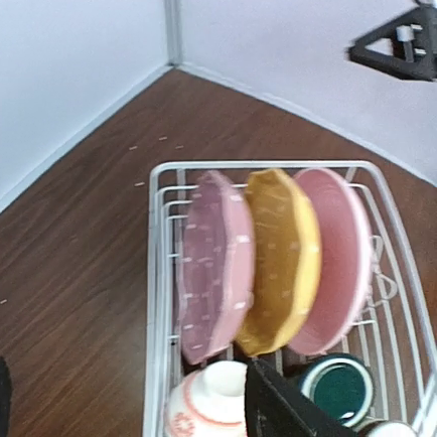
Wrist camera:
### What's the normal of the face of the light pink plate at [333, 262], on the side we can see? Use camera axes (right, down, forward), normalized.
[-0.93, -0.10, -0.35]

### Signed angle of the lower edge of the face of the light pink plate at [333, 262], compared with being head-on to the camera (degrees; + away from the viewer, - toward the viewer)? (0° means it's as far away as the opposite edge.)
-4

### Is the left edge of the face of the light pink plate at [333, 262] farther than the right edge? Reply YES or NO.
YES

